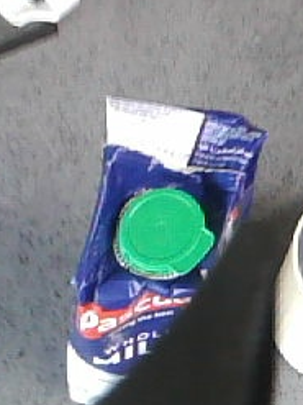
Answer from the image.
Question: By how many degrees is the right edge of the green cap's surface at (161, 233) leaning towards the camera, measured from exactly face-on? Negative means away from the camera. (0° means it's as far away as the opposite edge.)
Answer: 4

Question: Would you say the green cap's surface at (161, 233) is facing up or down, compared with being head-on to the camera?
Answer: up

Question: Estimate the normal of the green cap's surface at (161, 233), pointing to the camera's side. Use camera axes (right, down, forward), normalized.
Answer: [-0.07, -0.34, -0.94]

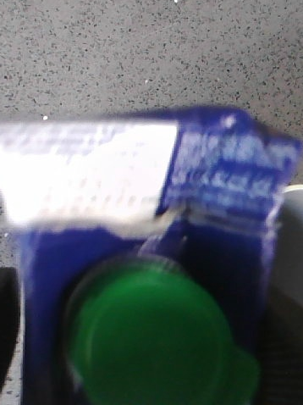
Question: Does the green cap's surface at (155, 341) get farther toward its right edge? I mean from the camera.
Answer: yes

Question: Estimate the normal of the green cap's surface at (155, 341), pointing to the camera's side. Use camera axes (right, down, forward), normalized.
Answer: [0.20, -0.04, -0.98]

